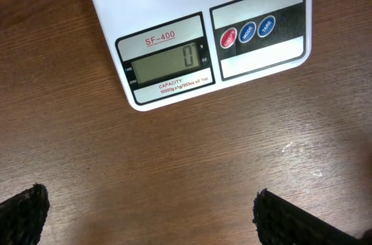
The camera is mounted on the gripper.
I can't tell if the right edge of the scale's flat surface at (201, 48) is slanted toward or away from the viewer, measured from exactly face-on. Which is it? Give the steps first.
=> Normal (right, down, forward): x=0.15, y=0.40, z=-0.90
Result: Away
